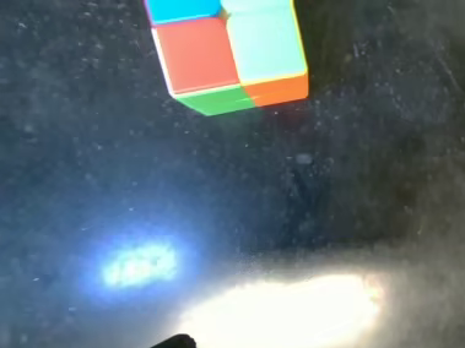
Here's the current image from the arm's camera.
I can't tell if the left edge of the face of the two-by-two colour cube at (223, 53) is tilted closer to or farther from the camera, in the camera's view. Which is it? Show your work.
Normal (right, down, forward): [-0.19, -0.01, -0.98]
Result: Farther
